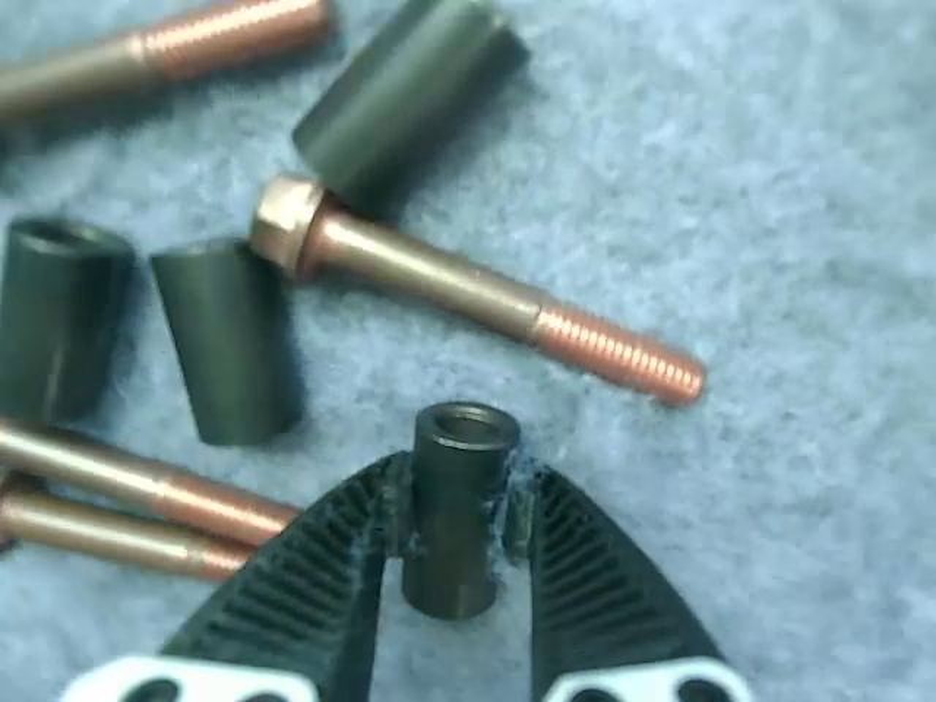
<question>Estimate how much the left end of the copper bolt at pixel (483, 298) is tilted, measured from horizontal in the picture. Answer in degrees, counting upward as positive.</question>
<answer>22</answer>
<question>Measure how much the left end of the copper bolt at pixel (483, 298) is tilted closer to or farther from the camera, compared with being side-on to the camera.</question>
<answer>5° closer</answer>
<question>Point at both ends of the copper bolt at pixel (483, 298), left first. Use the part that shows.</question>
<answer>(258, 206) and (702, 387)</answer>
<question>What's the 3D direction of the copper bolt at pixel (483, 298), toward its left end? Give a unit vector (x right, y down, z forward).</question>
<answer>[-0.93, -0.37, -0.08]</answer>
